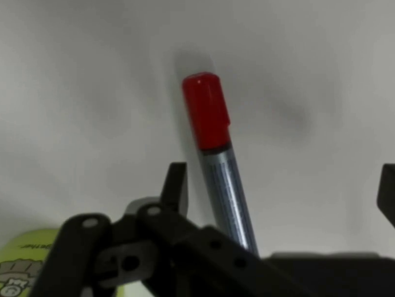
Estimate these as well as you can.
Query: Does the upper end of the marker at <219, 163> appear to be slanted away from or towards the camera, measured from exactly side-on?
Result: towards the camera
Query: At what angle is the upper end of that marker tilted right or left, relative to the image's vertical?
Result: left by 14 degrees
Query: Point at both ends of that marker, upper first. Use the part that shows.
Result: <197, 73> and <242, 258>
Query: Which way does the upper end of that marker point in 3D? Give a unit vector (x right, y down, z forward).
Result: (-0.24, -0.92, -0.31)
